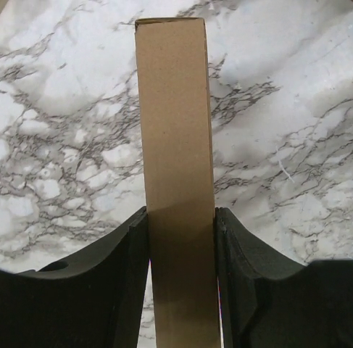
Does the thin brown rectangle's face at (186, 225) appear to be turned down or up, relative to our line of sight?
Down.
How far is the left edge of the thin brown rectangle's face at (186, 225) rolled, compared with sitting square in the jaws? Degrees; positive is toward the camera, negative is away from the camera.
0
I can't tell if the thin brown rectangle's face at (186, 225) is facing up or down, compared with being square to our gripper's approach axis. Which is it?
Up.
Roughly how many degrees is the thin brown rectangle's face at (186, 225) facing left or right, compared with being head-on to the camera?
2 deg left.
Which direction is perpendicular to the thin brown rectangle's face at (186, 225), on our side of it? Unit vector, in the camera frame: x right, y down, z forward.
x=-0.07, y=0.10, z=-0.99
